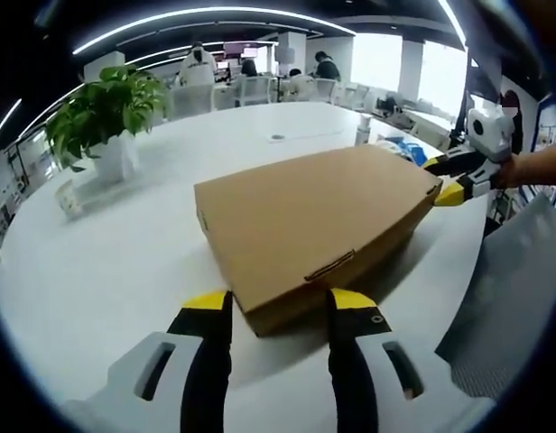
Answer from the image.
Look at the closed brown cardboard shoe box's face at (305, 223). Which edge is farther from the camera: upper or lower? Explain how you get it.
Normal (right, down, forward): [-0.01, -0.73, -0.69]
Result: the upper edge
